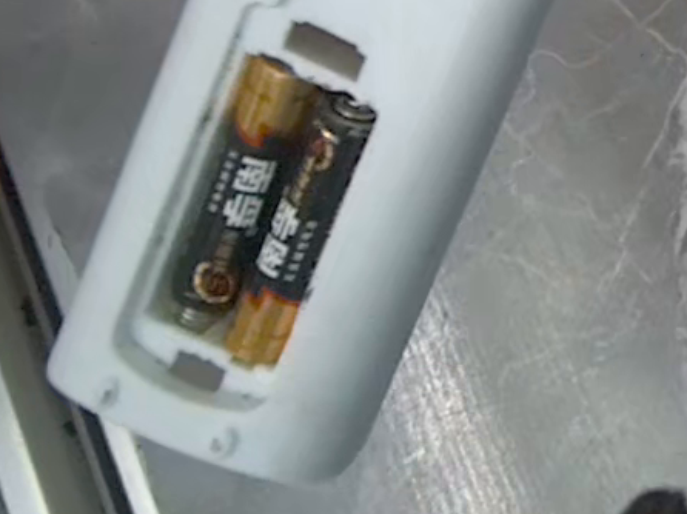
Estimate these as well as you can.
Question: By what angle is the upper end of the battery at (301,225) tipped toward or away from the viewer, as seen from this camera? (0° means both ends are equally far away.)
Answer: Toward by 32°.

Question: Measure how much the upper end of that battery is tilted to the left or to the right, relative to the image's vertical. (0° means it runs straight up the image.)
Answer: Right by 22°.

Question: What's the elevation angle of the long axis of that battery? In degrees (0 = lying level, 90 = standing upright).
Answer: 26°.

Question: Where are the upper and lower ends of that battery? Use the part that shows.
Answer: (352,95) and (245,365)

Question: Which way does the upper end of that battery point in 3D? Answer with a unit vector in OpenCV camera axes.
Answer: x=0.25, y=-0.80, z=-0.54

